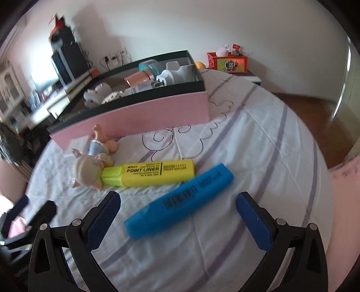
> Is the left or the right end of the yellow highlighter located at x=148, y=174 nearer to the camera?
Right
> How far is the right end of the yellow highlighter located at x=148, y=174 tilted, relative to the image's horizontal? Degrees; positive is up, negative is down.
6
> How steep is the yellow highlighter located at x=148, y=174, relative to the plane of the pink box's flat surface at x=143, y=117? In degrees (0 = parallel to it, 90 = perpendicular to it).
1 deg
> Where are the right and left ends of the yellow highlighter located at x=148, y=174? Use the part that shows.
x=194, y=168 and x=101, y=178
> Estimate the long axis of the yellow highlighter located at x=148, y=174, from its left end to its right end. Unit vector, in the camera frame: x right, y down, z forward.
(0.99, -0.14, -0.09)
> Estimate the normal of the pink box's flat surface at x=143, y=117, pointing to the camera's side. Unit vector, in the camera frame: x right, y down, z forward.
(0.03, 0.73, -0.68)
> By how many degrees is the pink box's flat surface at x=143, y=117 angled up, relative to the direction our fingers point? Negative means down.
-35
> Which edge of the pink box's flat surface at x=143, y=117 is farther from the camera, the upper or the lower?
Lower
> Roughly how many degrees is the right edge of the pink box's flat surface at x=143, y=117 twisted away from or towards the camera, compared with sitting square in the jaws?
Away by 1 deg
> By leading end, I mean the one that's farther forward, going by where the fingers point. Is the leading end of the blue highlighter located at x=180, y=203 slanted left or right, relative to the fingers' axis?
Right
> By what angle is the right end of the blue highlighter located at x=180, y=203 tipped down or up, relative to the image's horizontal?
Up by 32 deg
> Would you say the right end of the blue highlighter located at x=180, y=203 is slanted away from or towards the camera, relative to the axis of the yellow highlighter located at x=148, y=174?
Away
